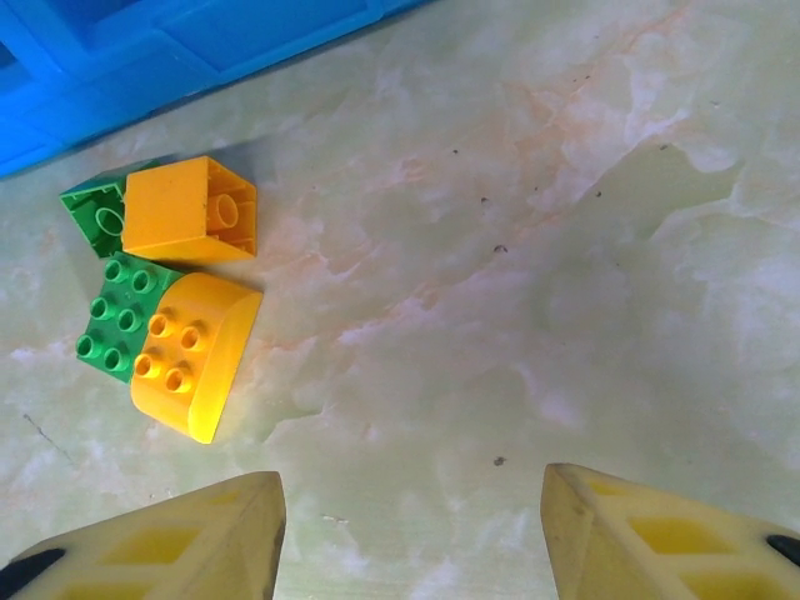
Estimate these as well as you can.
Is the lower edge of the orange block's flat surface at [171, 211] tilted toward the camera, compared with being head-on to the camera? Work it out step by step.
Normal (right, down, forward): [-0.31, -0.15, -0.94]
Result: Yes.

